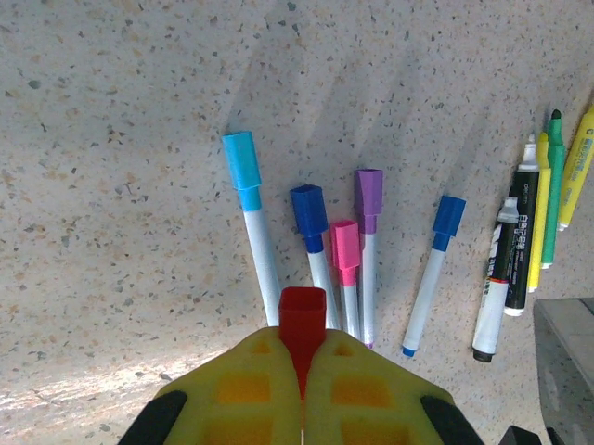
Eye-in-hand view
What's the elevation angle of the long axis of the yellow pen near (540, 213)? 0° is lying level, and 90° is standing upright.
1°
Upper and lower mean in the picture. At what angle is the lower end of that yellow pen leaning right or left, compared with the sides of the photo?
left by 5°
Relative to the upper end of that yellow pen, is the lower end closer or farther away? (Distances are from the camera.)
farther away
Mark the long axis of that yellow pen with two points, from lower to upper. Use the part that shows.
(533, 292) and (547, 132)
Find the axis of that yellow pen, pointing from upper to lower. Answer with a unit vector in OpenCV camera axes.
x=0.05, y=0.98, z=0.20
